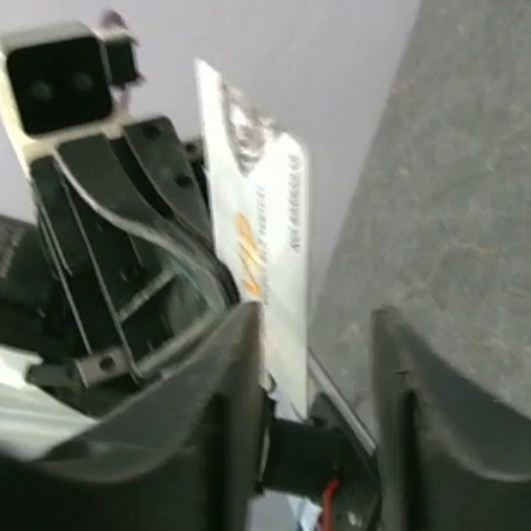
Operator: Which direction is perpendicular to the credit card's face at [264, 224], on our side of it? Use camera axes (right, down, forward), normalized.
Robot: [-0.89, 0.31, -0.34]
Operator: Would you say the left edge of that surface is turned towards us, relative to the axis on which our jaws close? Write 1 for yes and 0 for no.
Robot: 0
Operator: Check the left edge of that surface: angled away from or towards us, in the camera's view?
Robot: away
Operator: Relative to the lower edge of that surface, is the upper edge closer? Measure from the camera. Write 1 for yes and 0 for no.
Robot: 1
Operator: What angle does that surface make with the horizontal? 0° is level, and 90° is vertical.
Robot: 36°
